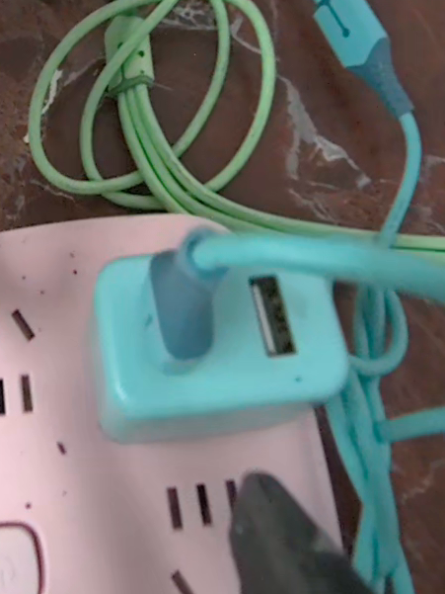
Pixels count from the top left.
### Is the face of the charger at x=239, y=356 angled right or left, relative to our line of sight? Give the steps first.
Normal (right, down, forward): x=0.22, y=-0.14, z=-0.96
Result: right

